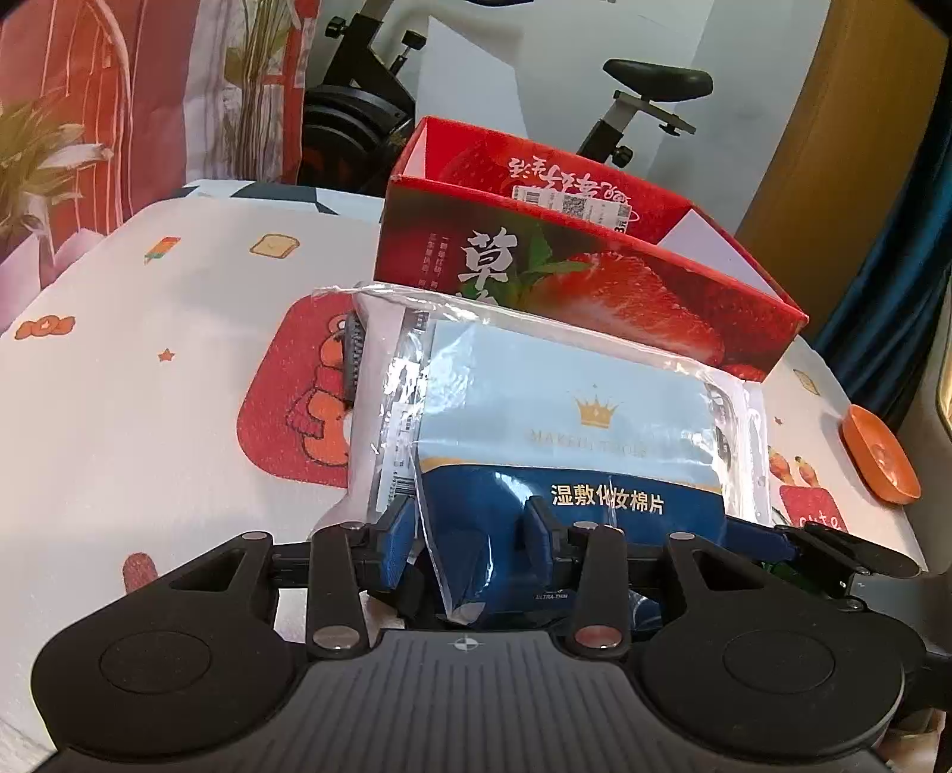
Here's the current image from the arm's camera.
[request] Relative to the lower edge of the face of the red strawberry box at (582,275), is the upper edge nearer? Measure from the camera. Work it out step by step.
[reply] Normal (right, down, forward): x=0.02, y=0.66, z=-0.75
Result: yes
